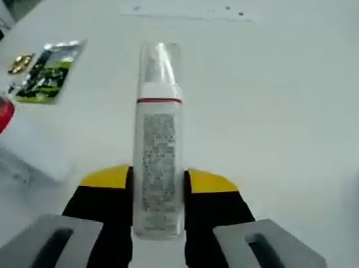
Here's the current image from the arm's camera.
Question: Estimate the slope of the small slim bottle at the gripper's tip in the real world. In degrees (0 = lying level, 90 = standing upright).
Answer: 18°

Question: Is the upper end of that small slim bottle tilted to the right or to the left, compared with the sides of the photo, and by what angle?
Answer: Right by 1°

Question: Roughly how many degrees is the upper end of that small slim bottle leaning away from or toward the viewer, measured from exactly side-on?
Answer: Away by 8°

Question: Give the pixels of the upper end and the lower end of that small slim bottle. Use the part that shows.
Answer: <161, 43> and <156, 239>

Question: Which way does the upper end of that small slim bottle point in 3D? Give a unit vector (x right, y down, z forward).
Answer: [0.00, -0.99, 0.15]

